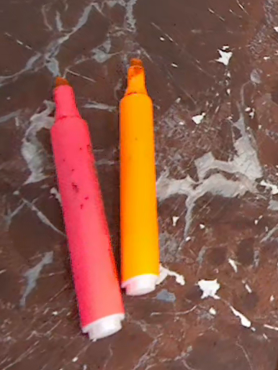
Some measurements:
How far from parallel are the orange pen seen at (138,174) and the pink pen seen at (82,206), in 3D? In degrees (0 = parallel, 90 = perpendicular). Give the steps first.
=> Ends: upper (133,59); lower (142,294)
Axis, lower to upper (right, down, forward): (-0.07, -0.92, 0.39)
Other ends: upper (59,77); lower (104,337)
Other axis, lower to upper: (-0.21, -0.91, 0.35)
Result: 8 degrees
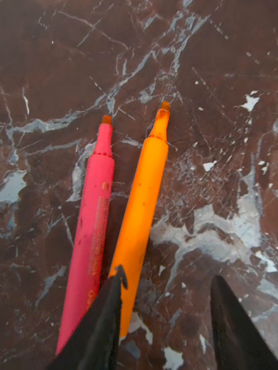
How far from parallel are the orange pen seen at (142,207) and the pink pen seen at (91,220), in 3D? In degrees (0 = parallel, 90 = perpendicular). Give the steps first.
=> Ends: upper (163,101); lower (116,336)
Axis, lower to upper (right, down, forward): (0.21, -0.97, 0.15)
Other ends: upper (108,115); lower (71,353)
Other axis, lower to upper: (0.11, -0.98, 0.17)
Result: 6 degrees
